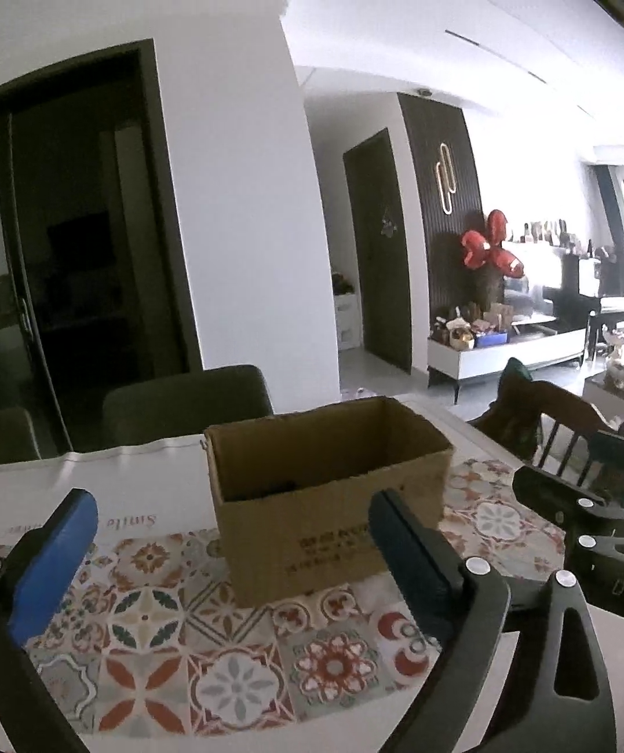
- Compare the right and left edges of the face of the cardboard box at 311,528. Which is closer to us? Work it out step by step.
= Normal (right, down, forward): x=0.30, y=0.32, z=-0.90
Result: left
